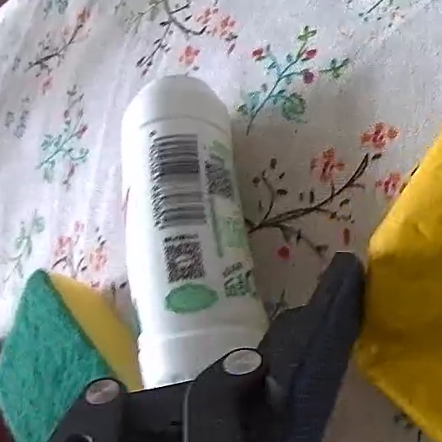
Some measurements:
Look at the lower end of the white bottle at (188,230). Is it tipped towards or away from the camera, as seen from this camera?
Towards the camera

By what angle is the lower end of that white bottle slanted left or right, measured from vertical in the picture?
Right by 6 degrees

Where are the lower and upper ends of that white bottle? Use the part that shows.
(213,383) and (181,75)

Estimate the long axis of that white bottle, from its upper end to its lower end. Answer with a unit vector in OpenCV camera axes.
(0.11, 0.89, -0.43)

